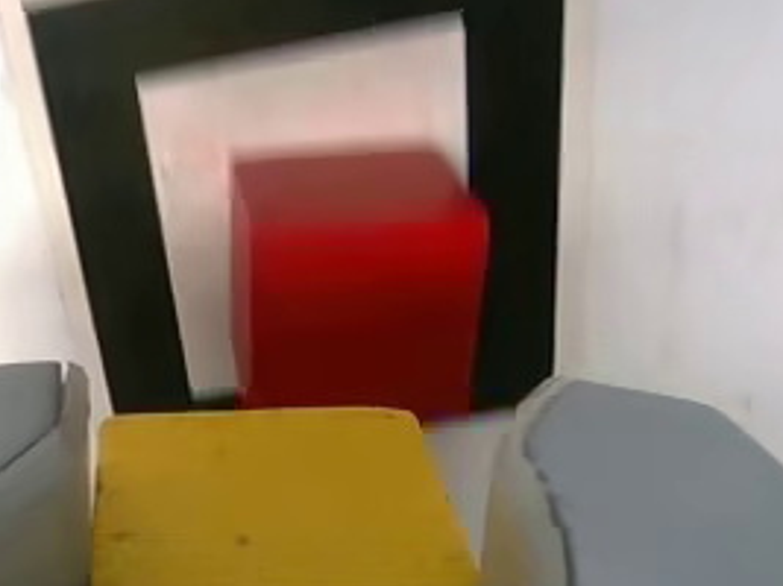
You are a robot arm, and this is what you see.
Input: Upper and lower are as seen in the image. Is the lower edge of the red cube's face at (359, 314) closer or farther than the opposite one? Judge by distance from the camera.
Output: farther
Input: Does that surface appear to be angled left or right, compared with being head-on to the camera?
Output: right
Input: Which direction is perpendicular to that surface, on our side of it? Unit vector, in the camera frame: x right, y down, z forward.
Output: [0.21, 0.45, -0.87]
